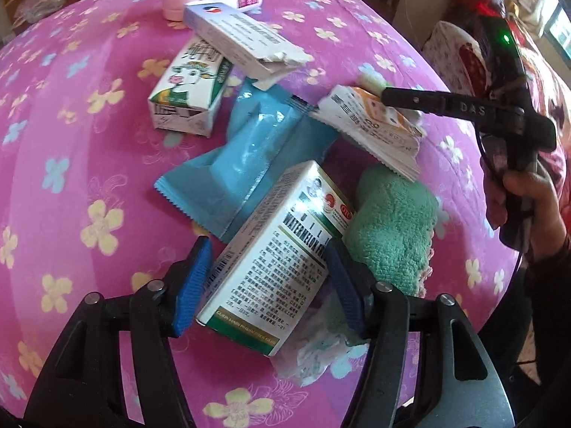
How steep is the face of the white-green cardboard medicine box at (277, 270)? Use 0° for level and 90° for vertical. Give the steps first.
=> Normal (right, down, forward): (0.52, -0.04, -0.85)
Up: (0.23, -0.29, -0.93)
Result: 22°.
